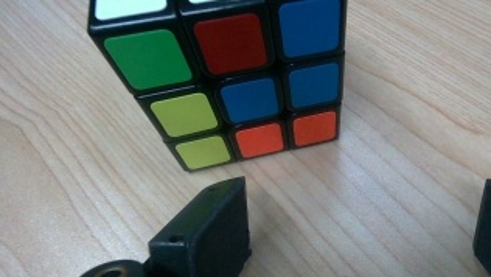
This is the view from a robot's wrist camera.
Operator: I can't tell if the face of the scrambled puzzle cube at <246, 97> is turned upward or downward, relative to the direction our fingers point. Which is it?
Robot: Down.
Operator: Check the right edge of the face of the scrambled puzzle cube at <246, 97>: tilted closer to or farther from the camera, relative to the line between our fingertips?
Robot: Farther.
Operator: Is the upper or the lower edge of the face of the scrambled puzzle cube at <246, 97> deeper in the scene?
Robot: Lower.
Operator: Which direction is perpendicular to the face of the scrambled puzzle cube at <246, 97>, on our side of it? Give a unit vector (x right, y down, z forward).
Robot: [0.15, 0.75, -0.64]
